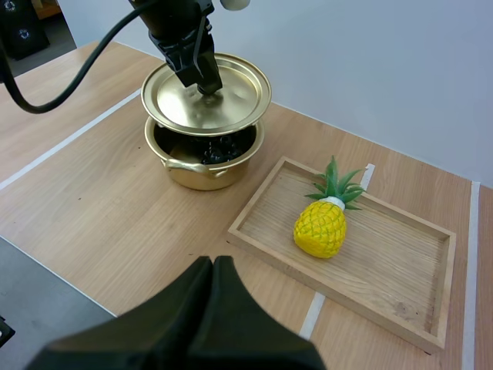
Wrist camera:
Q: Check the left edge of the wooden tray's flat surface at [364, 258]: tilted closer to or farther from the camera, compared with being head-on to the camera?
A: closer
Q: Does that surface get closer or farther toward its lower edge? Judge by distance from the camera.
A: closer
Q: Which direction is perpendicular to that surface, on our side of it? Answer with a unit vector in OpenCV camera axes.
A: [0.07, -0.63, -0.77]
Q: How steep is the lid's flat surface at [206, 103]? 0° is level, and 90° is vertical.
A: 7°
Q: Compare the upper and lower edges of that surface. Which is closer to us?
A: lower
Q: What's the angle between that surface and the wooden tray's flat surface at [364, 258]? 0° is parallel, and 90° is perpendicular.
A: 7°
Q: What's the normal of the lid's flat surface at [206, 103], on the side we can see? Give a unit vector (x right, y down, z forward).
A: [0.09, -0.54, -0.84]
